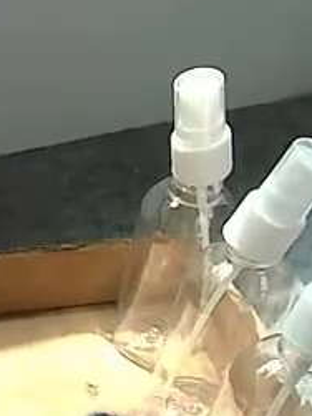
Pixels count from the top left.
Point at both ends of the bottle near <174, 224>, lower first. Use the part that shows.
<128, 364> and <225, 70>

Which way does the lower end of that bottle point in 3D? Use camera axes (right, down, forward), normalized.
[-0.21, 0.80, 0.56]

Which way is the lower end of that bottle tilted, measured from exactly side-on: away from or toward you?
Away from me.

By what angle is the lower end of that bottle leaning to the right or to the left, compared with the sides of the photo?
18 deg to the left.

